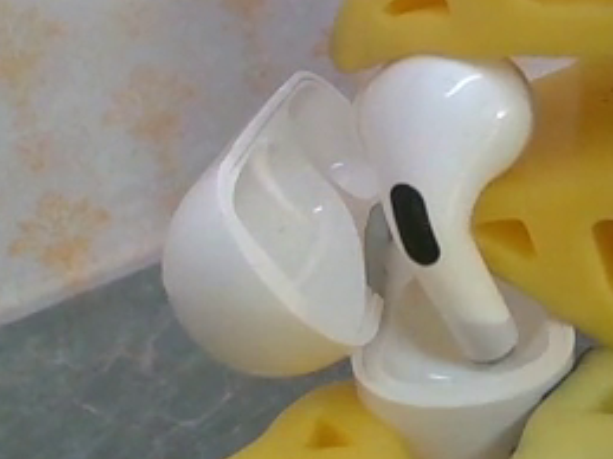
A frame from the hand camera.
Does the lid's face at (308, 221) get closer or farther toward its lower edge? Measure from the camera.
closer
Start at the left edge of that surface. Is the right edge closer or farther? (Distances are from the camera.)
farther
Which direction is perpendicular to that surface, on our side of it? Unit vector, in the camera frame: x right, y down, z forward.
[0.67, -0.58, -0.46]
